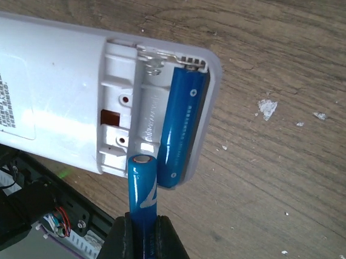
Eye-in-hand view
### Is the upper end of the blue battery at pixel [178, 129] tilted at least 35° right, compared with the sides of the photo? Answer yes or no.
no

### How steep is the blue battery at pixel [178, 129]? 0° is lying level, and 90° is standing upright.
2°

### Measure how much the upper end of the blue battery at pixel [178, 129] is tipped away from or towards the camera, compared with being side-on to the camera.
23° towards the camera

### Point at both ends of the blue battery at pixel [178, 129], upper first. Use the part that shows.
[192, 69] and [164, 187]

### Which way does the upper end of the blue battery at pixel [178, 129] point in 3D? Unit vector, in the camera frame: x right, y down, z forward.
x=0.20, y=-0.90, z=-0.38

